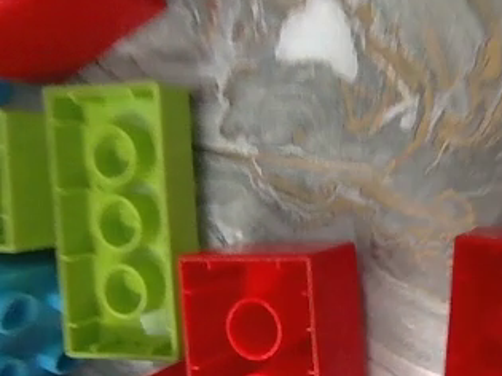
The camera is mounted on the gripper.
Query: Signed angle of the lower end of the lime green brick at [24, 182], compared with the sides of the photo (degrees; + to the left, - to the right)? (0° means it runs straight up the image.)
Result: -3
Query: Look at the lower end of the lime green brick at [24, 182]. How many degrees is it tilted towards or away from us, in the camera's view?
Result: Away by 1 deg
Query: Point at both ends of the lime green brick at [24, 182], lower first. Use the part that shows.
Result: [27, 251] and [21, 112]
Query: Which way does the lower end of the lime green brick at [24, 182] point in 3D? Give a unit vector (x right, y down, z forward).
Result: x=0.02, y=1.00, z=0.02
